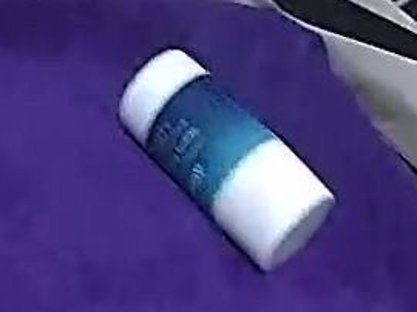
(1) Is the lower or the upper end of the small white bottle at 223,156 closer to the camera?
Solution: lower
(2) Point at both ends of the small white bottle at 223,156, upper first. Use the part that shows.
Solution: 137,73 and 306,243
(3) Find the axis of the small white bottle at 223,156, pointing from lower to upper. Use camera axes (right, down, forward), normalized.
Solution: x=-0.69, y=-0.66, z=0.30
